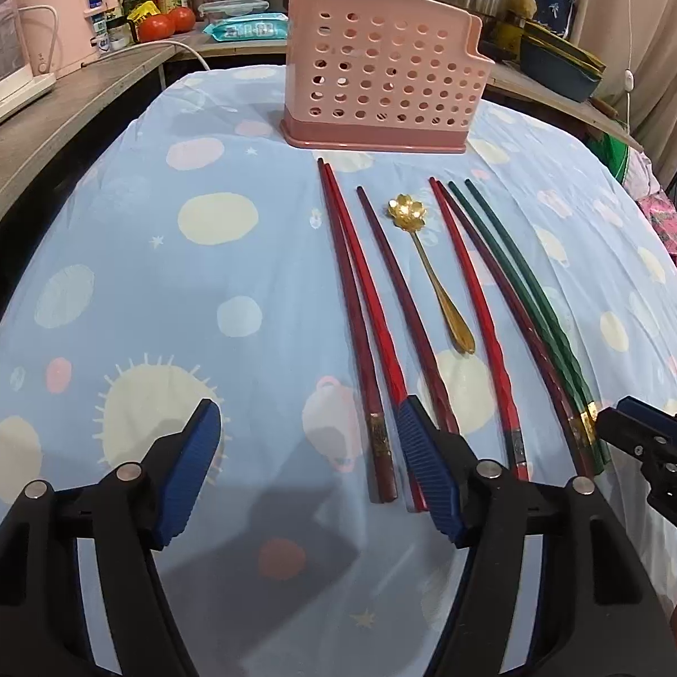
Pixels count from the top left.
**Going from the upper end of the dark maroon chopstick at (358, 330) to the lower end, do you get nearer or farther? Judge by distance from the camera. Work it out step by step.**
Ends: lower (389, 501); upper (319, 159)
Axis, upper to lower (right, down, forward): [0.15, 0.87, -0.46]
Result: Nearer.

